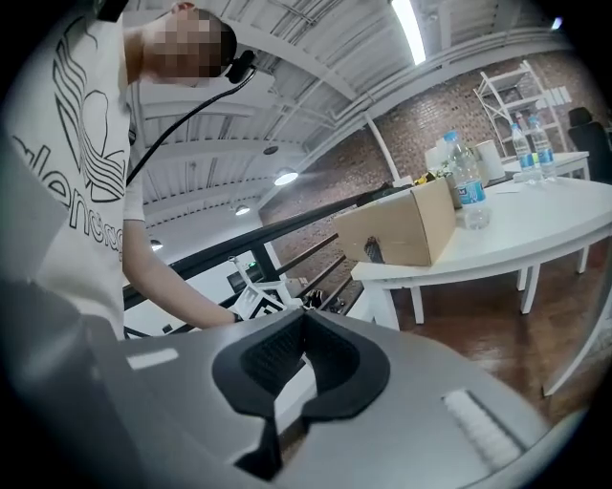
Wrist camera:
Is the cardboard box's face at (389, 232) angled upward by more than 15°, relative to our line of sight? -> No.
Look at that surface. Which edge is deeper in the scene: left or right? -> The left edge.
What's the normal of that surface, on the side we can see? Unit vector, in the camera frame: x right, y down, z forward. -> x=-0.82, y=0.45, z=-0.35
